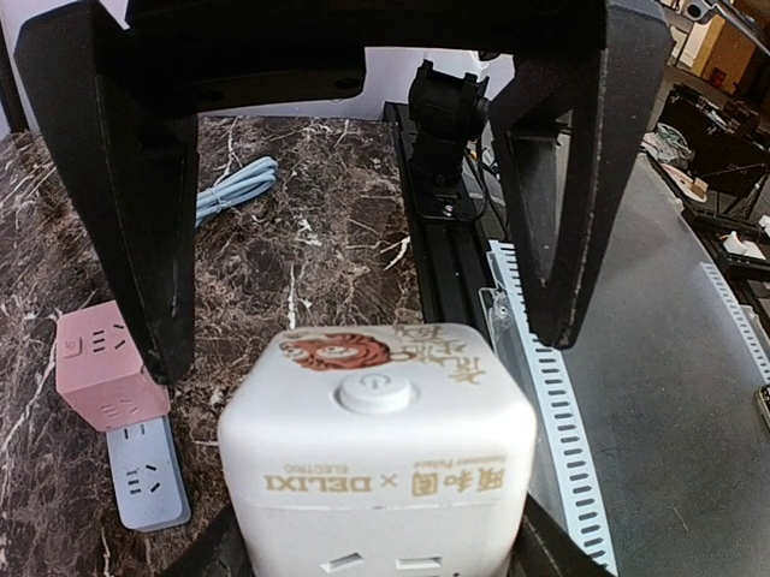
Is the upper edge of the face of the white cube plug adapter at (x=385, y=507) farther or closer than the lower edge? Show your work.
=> Normal (right, down, forward): [0.03, 0.19, -0.98]
Result: closer
